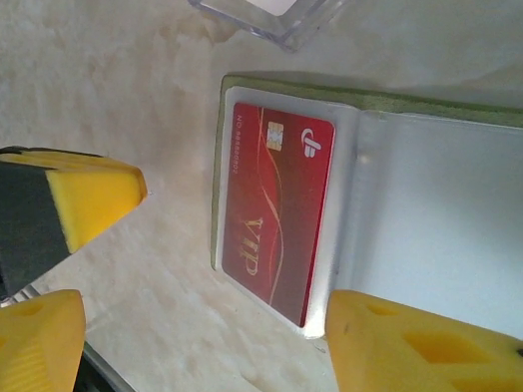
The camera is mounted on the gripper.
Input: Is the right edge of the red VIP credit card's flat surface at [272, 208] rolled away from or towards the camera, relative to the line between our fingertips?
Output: towards
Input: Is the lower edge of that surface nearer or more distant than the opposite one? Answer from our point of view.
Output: more distant
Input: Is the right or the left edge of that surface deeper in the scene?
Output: left
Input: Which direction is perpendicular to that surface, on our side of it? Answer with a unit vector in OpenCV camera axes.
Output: (-0.71, 0.18, -0.68)
